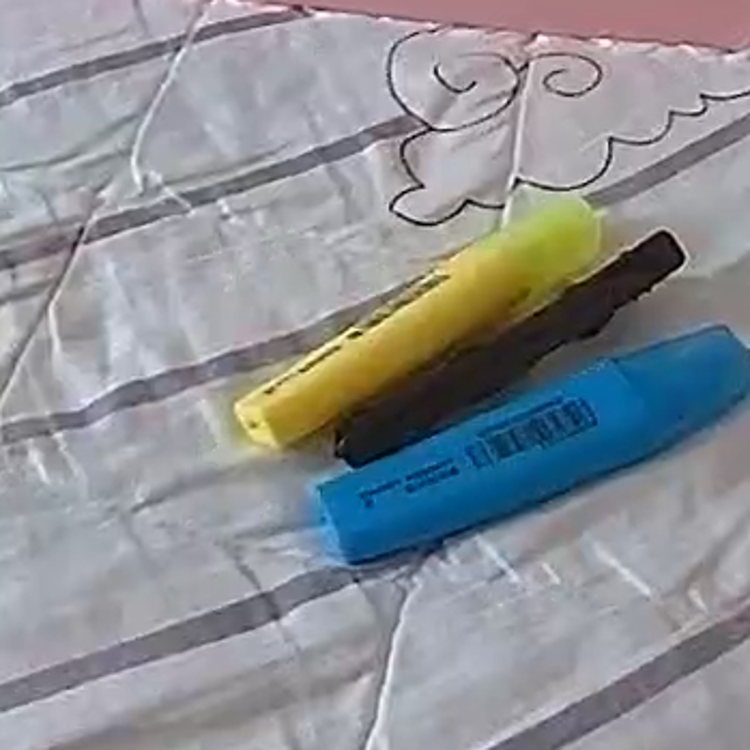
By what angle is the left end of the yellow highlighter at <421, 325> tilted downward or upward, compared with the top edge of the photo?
downward by 33°
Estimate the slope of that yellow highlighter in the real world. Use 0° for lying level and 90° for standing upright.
2°
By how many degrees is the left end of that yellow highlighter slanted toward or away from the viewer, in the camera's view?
toward the viewer by 21°
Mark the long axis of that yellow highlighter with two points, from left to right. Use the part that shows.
<244, 434> and <594, 210>
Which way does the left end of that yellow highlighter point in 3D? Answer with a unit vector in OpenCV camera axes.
x=-0.79, y=0.53, z=-0.31
